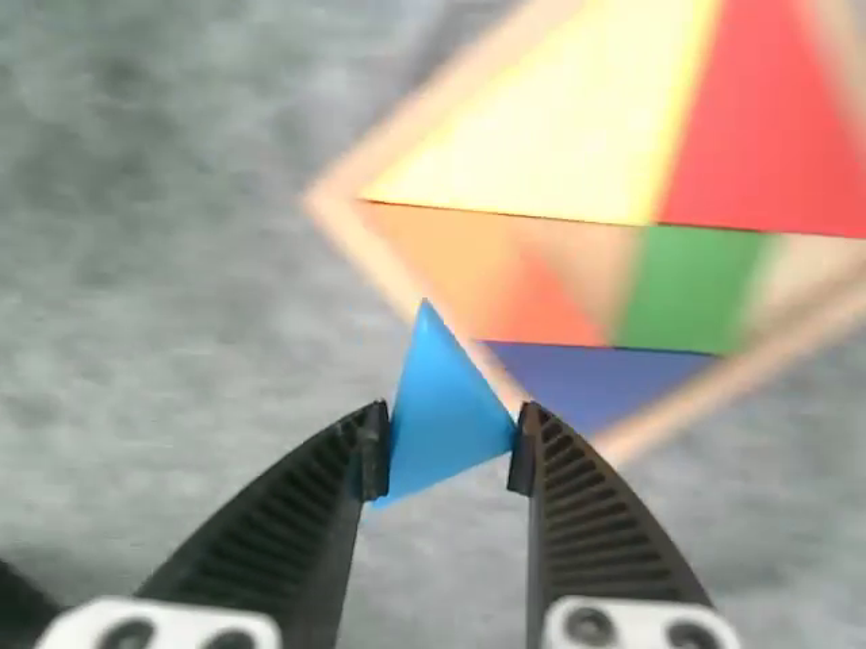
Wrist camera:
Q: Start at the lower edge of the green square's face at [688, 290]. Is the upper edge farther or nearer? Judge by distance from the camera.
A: nearer
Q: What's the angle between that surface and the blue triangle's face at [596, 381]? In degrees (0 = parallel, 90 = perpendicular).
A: 6 degrees
